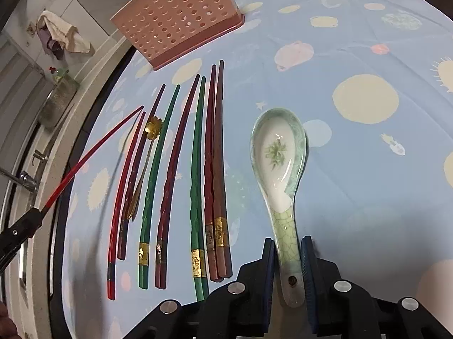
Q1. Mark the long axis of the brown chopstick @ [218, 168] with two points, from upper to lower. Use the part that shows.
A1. [221, 60] and [226, 277]

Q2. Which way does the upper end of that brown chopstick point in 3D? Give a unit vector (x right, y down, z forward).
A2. x=-0.04, y=-0.84, z=0.54

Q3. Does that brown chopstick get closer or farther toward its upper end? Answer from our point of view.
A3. farther

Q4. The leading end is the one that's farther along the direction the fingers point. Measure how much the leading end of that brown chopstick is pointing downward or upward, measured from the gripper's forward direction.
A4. up by 49°

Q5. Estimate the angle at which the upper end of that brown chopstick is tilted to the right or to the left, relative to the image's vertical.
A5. left by 1°

